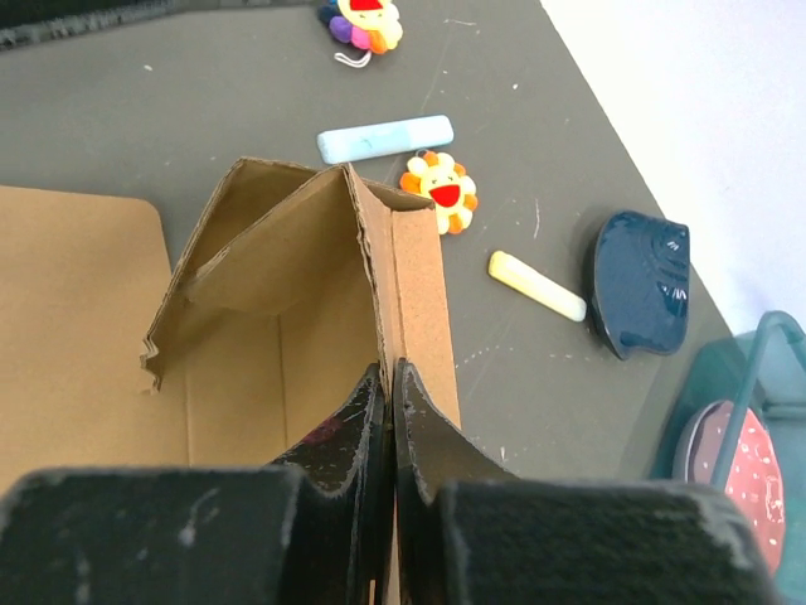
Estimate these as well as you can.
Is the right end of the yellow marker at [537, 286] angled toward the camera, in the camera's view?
No.
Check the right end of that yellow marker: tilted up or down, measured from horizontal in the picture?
Down.
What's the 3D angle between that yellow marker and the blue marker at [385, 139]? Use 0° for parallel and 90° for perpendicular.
39°.
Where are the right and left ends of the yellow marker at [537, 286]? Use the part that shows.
[586, 315] and [490, 258]
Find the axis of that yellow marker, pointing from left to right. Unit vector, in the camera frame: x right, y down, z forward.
x=0.80, y=0.37, z=0.48
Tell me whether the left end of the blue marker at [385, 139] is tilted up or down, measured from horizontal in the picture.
Down.
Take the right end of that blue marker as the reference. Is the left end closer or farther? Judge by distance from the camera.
Closer.
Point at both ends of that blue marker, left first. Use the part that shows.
[318, 148] and [452, 129]
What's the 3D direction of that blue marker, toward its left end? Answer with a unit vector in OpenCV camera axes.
x=-0.80, y=0.29, z=-0.53
